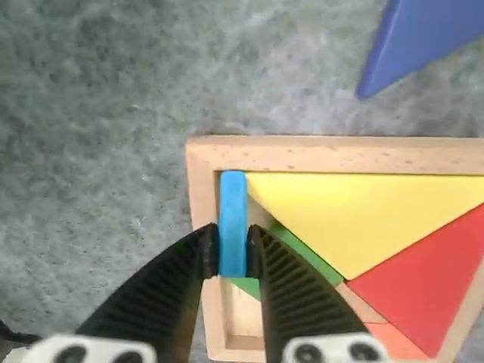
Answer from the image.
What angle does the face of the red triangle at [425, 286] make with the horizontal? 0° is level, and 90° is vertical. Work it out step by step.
Normal (right, down, forward): [-0.05, 0.52, -0.85]
Up: [-0.04, 0.52, -0.85]
Result: 0 degrees
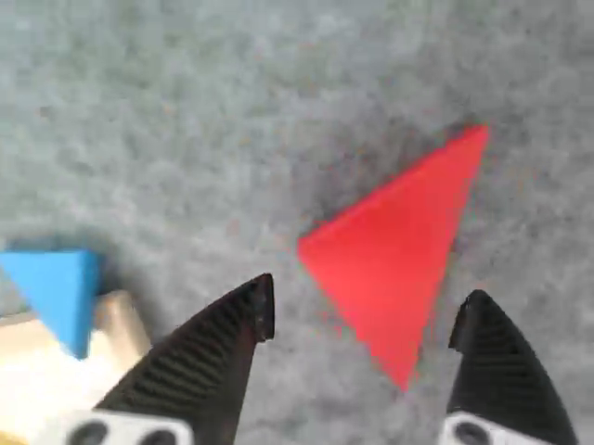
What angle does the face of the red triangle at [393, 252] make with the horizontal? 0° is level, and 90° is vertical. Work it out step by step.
Normal (right, down, forward): [-0.04, 0.33, -0.94]
Up: [0.01, 0.35, -0.94]
Result: 3 degrees
